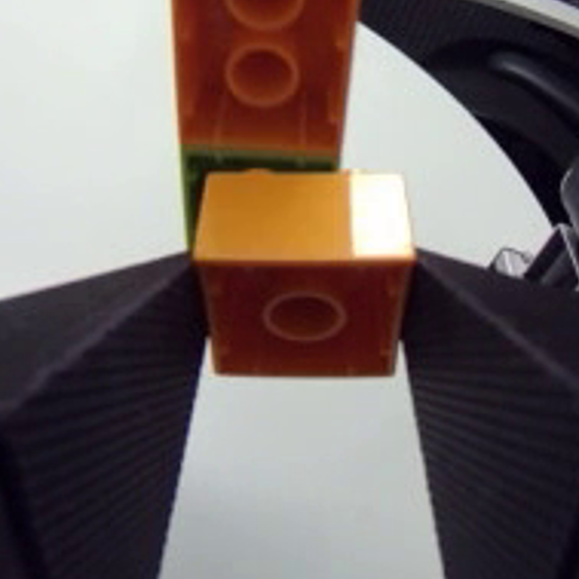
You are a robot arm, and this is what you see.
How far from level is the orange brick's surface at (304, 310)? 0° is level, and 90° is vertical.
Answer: 89 degrees.
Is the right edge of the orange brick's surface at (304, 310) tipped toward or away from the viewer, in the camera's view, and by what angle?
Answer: Toward by 1 degree.
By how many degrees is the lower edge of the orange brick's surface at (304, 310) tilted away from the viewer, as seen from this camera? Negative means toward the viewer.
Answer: 48
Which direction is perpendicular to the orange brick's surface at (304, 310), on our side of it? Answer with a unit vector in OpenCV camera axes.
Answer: [-0.02, 0.72, -0.69]
